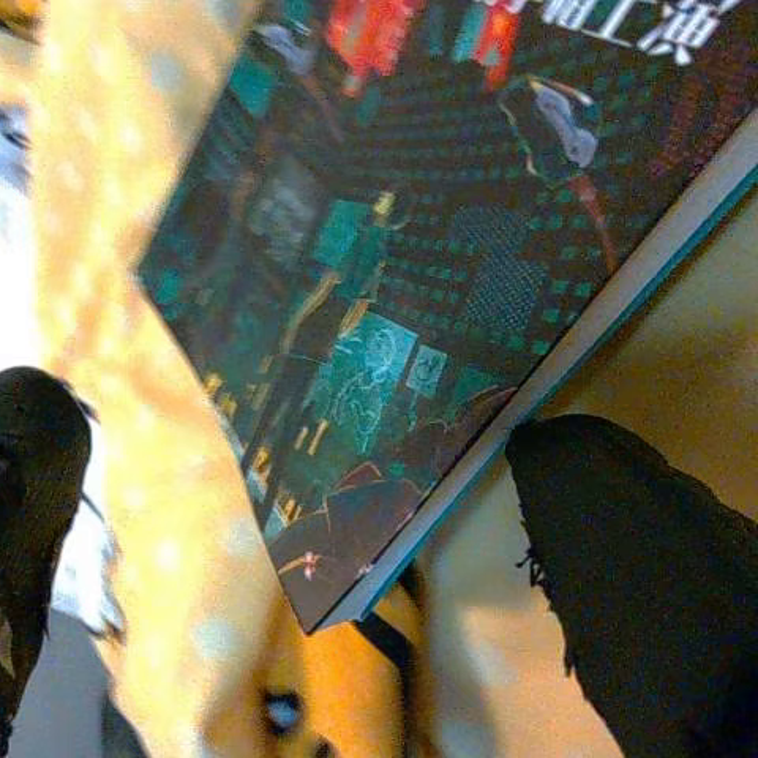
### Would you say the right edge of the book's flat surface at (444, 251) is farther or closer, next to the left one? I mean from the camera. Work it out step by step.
Normal (right, down, forward): [-0.72, -0.06, -0.69]
Result: Closer.

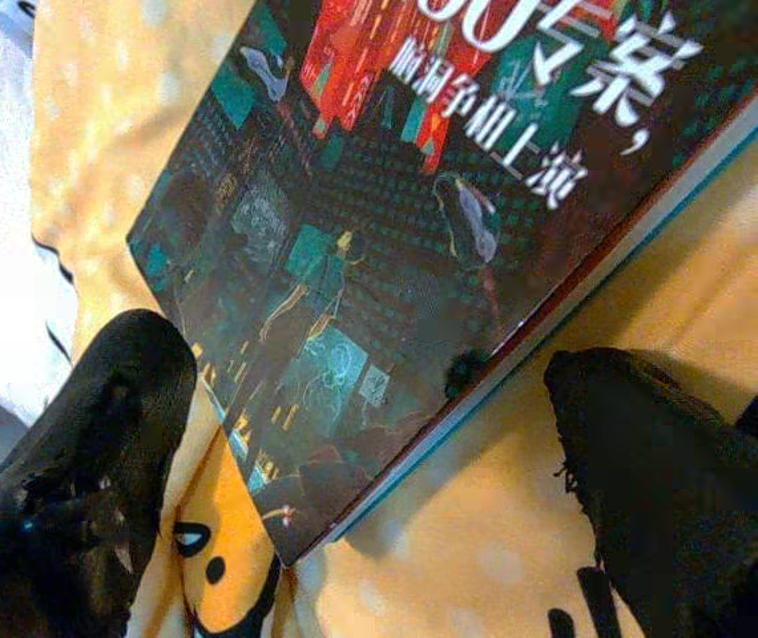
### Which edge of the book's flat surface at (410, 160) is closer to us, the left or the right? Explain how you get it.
Normal (right, down, forward): [-0.71, -0.07, -0.70]
Result: The right edge.

